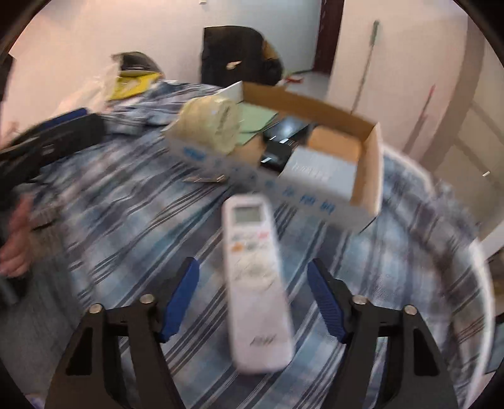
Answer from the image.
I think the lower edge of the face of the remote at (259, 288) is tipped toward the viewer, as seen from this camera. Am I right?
yes

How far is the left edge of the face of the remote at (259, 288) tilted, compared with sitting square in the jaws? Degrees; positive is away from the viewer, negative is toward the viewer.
6

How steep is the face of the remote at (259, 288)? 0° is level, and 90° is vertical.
8°

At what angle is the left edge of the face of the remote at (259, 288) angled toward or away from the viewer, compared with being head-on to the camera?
4° away from the viewer

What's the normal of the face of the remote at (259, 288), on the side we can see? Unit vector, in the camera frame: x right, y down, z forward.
[-0.09, -0.58, -0.81]

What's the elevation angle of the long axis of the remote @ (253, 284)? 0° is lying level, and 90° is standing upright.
1°

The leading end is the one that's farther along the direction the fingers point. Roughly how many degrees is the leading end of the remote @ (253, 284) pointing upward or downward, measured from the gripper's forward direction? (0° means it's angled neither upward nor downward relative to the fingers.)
41° upward

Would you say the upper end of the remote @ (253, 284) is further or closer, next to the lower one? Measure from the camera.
further

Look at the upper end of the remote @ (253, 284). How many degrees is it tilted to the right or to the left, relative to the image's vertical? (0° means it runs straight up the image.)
6° to the left

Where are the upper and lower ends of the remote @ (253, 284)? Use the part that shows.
(244, 194) and (263, 373)

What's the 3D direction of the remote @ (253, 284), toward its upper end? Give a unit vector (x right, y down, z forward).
[-0.10, -0.81, 0.58]

